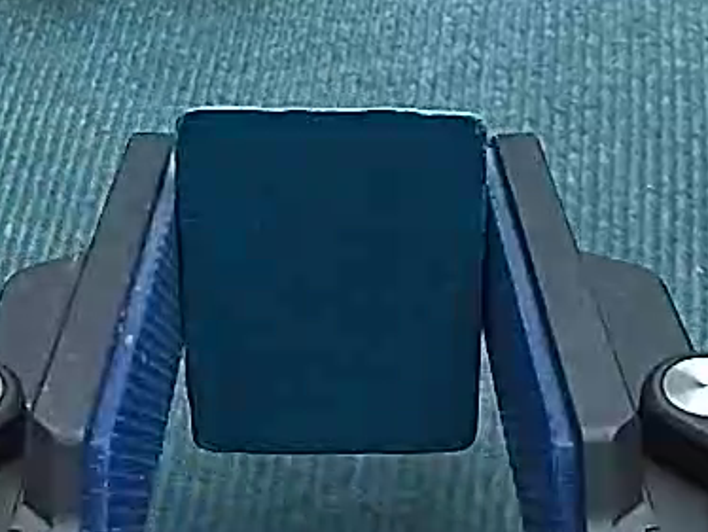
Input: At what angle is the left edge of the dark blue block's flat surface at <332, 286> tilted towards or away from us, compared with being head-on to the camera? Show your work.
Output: Normal (right, down, forward): (-0.01, 0.38, -0.92)
Result: 2° away.
